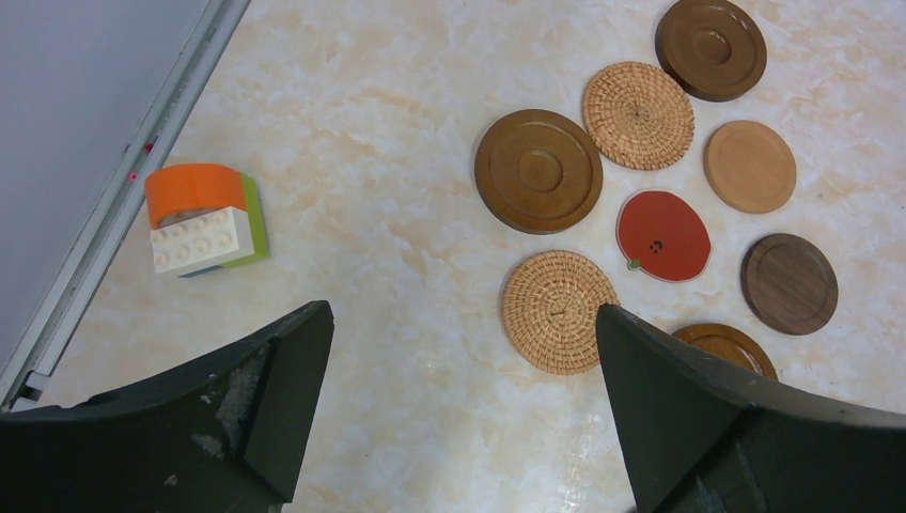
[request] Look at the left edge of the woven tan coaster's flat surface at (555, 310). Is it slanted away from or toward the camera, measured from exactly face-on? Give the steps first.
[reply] Normal (right, down, forward): x=0.13, y=-0.21, z=-0.97
Result: toward
